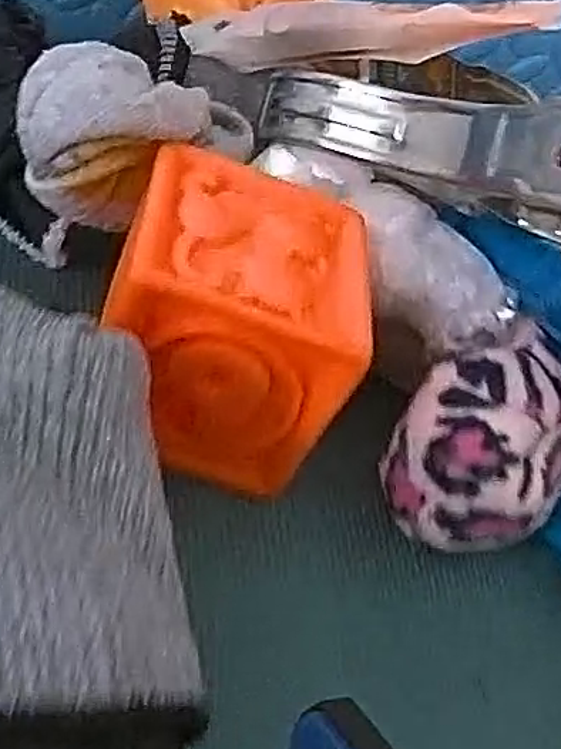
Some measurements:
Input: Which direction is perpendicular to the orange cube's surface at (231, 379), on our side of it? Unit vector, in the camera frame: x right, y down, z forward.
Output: x=-0.04, y=0.70, z=-0.71
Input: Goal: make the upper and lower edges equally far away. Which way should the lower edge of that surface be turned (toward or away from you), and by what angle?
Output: Turn it toward me by 45°
